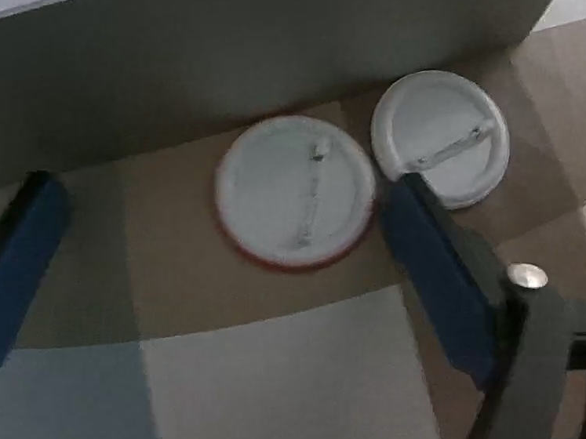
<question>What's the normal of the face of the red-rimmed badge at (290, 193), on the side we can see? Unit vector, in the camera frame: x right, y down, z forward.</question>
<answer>[0.10, -0.23, -0.97]</answer>
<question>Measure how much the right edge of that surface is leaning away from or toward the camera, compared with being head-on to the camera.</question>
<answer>6 degrees away</answer>
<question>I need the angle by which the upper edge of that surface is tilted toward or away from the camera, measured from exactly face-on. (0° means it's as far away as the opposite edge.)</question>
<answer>17 degrees away</answer>
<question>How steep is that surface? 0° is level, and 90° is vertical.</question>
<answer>1 degree</answer>
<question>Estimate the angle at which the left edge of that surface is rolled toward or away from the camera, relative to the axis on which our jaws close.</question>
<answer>3 degrees away</answer>
